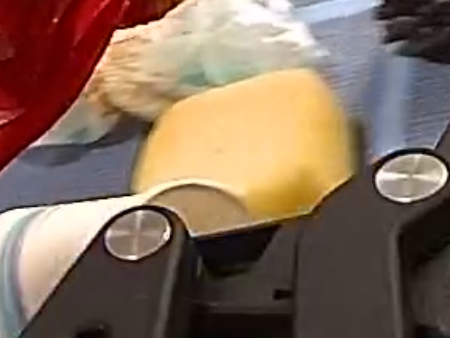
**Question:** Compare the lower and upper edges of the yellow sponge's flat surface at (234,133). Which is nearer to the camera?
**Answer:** Lower.

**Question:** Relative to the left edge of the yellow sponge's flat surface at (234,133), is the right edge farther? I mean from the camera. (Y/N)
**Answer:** N

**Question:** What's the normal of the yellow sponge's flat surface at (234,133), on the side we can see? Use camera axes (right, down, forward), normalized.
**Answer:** [-0.54, -0.60, -0.59]

